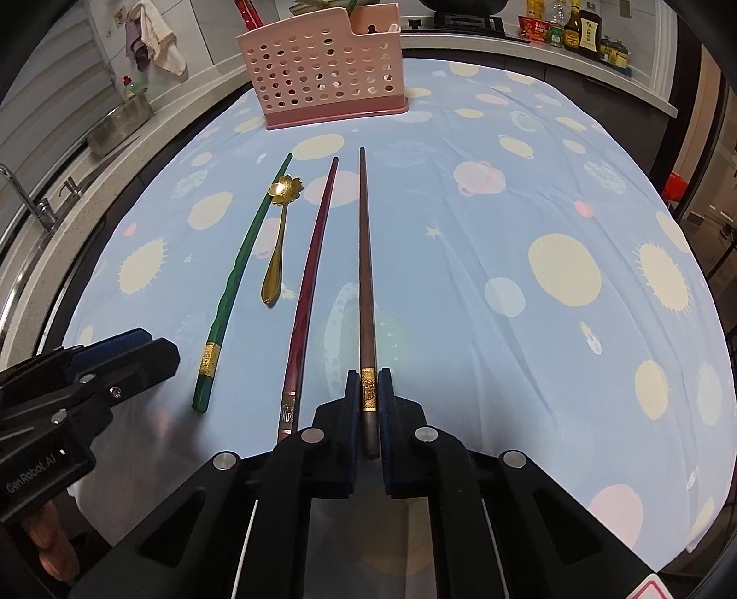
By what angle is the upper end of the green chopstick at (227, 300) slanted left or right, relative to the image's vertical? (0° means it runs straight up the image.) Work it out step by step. Ends: upper (270, 194); lower (198, 411)
Result: Right by 18 degrees
